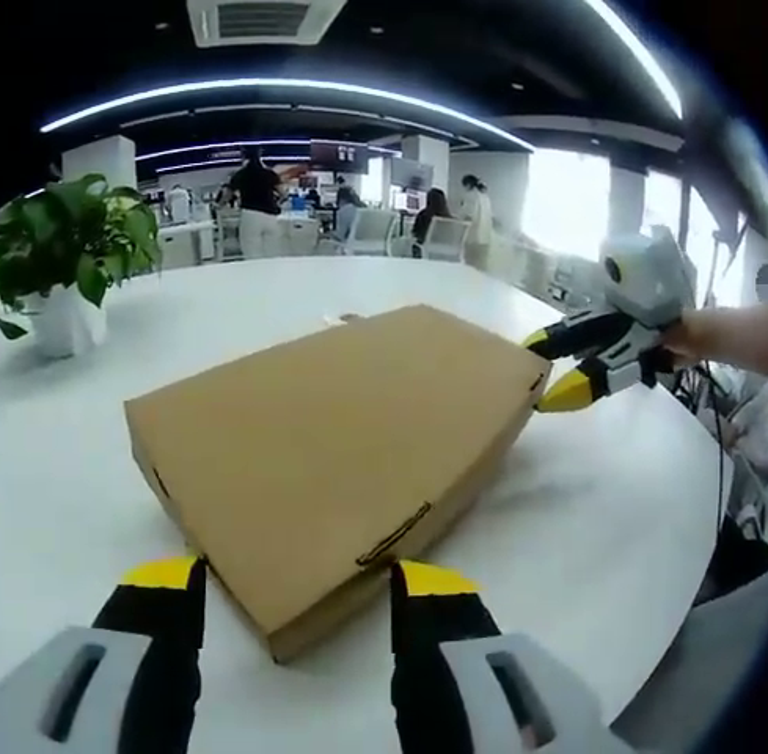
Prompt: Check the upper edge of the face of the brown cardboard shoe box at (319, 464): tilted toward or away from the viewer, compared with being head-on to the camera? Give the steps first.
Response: Normal (right, down, forward): [0.15, -0.84, -0.51]
Result: away from the viewer

